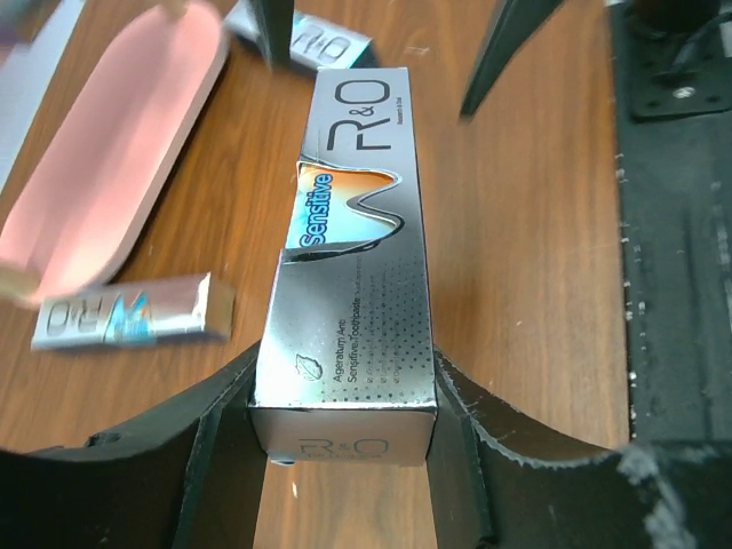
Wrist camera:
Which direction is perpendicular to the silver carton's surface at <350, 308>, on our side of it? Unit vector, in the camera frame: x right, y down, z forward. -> (-0.03, -0.68, -0.73)
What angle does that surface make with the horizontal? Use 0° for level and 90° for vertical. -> 26°
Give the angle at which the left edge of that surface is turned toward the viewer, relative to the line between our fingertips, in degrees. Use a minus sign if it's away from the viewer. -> -2
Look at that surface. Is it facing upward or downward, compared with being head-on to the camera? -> Up
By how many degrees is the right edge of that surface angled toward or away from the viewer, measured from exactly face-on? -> 4° toward
